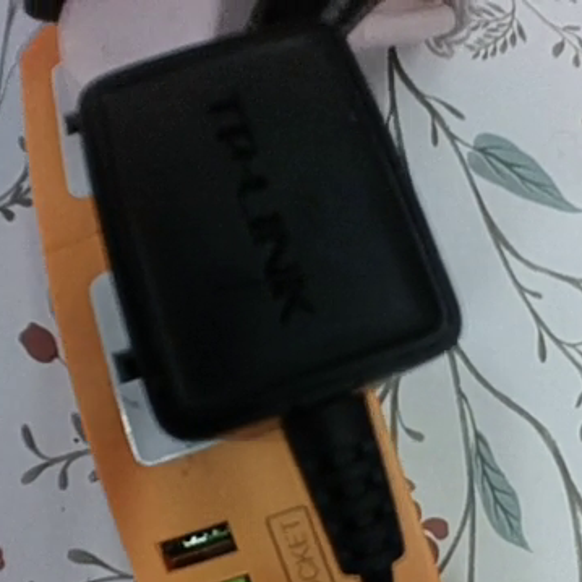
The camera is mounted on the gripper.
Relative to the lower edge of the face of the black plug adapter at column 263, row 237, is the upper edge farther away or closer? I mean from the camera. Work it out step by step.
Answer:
Normal (right, down, forward): x=0.02, y=-0.25, z=-0.97
Result: Farther away.
